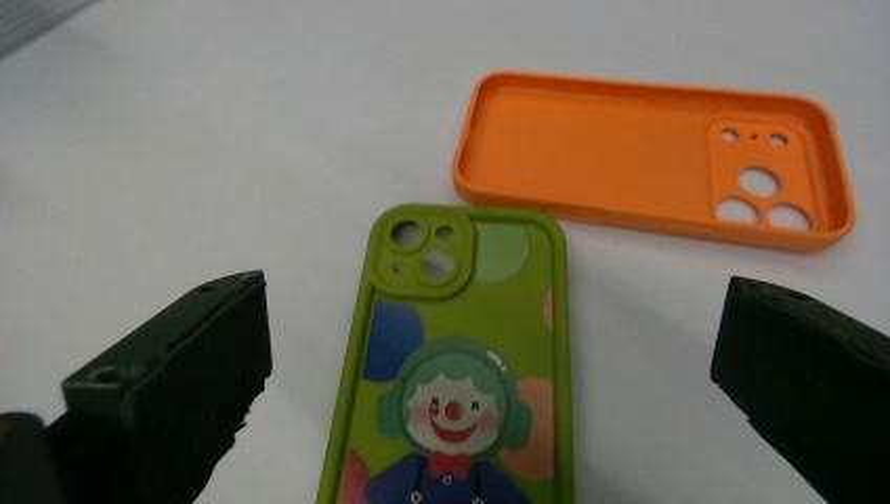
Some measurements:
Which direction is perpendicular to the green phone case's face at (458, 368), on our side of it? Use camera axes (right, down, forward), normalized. [-0.06, -0.49, -0.87]
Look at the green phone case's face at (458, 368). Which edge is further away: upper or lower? Upper
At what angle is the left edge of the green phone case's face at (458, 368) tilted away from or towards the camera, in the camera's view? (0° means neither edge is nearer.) Away by 2°
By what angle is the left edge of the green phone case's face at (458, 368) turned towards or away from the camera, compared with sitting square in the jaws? Away by 4°
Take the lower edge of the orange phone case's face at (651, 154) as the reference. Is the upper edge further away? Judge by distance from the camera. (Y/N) Y
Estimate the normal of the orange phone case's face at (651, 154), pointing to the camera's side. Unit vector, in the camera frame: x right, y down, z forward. [-0.08, -0.47, -0.88]
